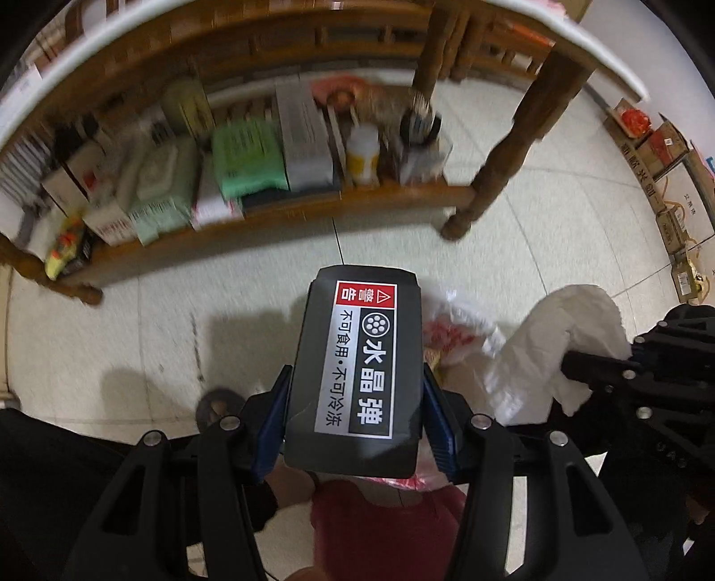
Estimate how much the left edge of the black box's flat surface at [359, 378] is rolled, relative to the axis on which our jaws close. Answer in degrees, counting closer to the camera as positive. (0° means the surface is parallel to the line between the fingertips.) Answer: 0
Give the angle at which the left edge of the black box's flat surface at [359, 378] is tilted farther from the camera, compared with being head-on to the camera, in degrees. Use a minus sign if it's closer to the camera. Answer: -1
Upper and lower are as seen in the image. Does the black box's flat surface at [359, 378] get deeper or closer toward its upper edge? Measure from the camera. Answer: Deeper.
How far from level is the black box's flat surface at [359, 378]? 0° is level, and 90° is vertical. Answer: 19 degrees.
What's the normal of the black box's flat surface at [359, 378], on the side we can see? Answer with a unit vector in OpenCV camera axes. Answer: (0.02, -0.58, -0.81)
